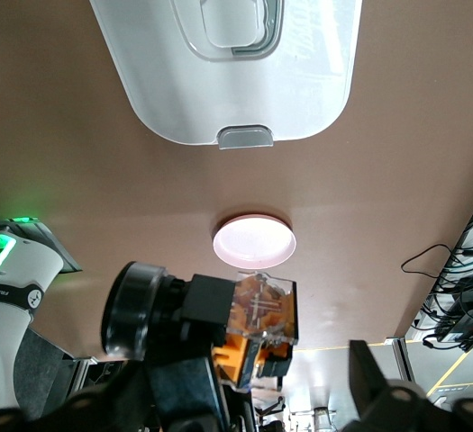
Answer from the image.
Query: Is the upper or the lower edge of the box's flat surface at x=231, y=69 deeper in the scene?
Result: The lower edge.
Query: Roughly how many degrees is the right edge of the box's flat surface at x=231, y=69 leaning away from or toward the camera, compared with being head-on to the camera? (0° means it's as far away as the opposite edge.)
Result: 2 degrees toward the camera.
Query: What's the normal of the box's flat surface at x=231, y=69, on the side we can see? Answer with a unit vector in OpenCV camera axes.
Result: (-0.01, 0.73, -0.69)
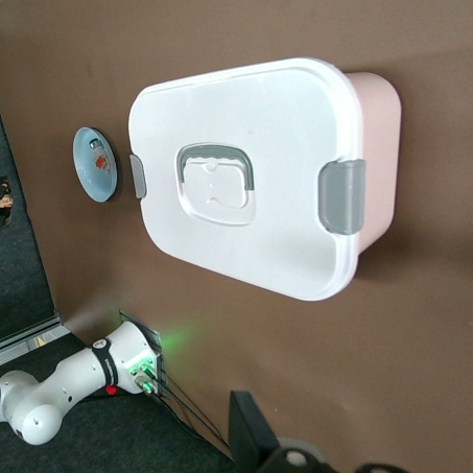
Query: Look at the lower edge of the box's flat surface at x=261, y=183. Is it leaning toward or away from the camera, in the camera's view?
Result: Away from the camera.
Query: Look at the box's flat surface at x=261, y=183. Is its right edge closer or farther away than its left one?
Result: Closer.
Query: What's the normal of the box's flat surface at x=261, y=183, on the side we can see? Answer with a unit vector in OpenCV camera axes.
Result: (-0.67, 0.30, -0.68)
